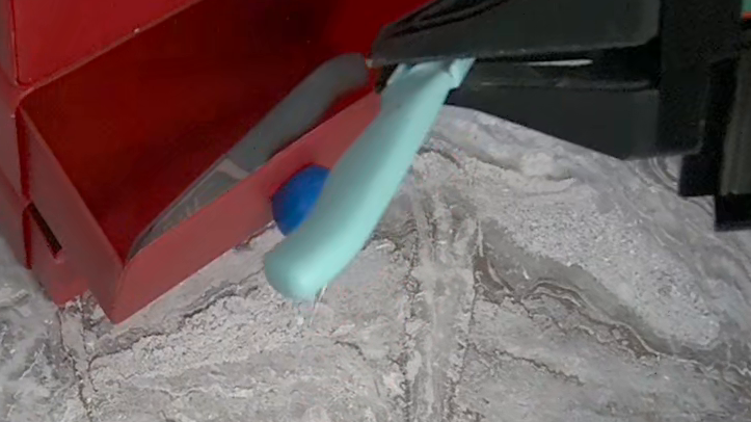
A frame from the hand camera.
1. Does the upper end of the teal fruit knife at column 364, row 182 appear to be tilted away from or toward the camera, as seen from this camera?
Away.
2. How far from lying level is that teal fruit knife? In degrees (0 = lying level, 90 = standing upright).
2 degrees.
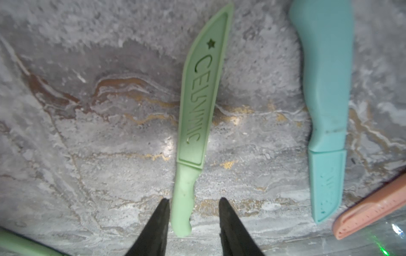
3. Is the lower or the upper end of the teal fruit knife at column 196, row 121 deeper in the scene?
Lower.
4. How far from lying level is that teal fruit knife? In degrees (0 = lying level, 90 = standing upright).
0 degrees.
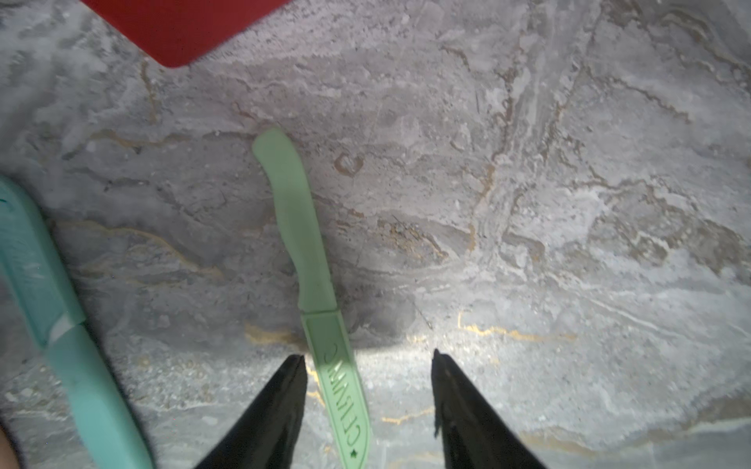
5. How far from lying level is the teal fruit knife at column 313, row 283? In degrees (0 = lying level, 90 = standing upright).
1 degree.
